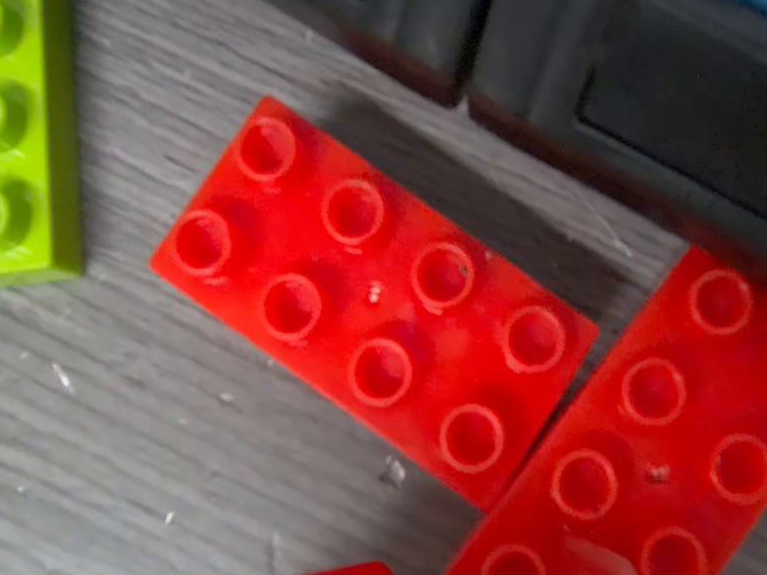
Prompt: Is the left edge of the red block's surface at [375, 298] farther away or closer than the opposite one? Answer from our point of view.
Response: farther away

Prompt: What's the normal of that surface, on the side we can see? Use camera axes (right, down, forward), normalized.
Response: (-0.14, -0.15, -0.98)

